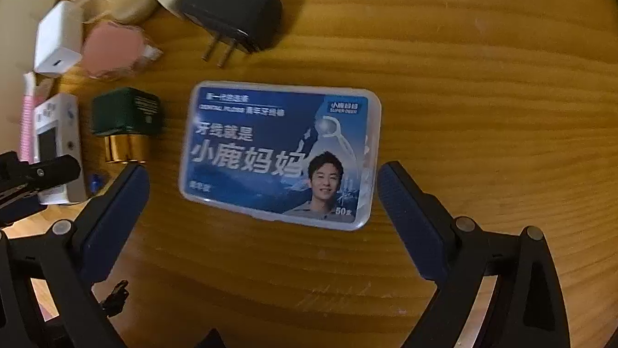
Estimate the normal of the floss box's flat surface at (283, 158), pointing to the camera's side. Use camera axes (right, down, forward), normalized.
(-0.16, 0.07, -0.99)
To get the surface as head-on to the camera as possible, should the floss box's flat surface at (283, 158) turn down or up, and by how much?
turn it 1° up
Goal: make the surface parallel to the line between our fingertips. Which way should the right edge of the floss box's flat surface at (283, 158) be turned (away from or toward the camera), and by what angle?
turn it 18° away from the camera
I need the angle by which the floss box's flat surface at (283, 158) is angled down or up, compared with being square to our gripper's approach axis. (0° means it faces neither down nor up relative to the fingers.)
29° up
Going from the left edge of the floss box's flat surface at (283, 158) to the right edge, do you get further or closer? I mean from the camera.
closer
